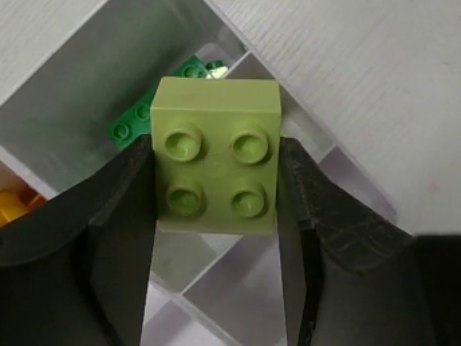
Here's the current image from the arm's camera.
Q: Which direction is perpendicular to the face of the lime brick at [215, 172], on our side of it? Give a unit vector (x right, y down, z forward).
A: [-0.03, 0.50, -0.87]
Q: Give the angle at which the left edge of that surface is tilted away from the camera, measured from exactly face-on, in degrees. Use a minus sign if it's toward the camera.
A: 4
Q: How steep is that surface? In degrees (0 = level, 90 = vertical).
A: 28 degrees
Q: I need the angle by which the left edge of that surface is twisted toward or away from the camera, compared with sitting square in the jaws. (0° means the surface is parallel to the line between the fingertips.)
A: 1 degree away from the camera
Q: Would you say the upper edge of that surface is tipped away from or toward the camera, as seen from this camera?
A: toward the camera
